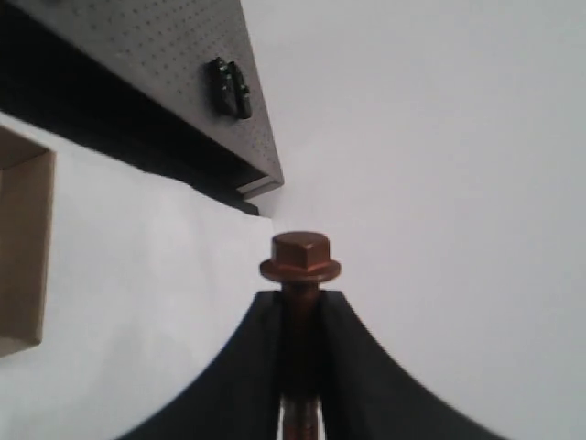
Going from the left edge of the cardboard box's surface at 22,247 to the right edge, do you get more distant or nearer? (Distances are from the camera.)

Nearer

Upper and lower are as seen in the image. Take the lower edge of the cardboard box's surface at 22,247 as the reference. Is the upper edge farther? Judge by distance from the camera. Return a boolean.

True

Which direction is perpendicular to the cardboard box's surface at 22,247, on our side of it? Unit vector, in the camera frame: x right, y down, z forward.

[-0.32, -0.32, -0.89]

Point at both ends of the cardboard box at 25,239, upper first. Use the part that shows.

27,129 and 23,353

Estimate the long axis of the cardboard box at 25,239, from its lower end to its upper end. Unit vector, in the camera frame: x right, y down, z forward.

[-0.23, -0.89, 0.39]

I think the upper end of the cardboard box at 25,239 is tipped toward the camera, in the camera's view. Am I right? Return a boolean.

False

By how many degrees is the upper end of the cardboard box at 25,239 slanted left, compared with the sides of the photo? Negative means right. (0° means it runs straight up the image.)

-1

